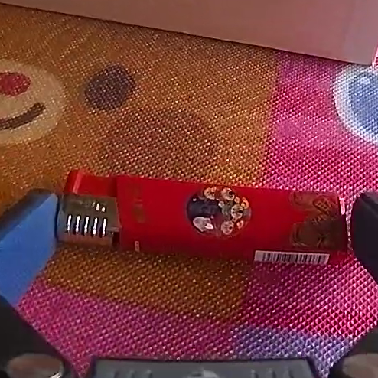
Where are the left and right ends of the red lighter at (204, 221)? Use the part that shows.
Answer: (60, 202) and (349, 234)
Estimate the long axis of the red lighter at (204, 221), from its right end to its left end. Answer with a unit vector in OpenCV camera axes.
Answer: x=-0.99, y=-0.12, z=-0.01
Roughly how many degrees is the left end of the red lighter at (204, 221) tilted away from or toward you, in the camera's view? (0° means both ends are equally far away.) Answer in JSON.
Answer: {"direction": "toward", "degrees": 3}
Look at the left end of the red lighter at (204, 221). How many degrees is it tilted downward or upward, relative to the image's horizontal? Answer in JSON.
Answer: {"direction": "up", "degrees": 6}
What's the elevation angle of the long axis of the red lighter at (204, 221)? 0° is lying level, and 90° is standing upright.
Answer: 3°
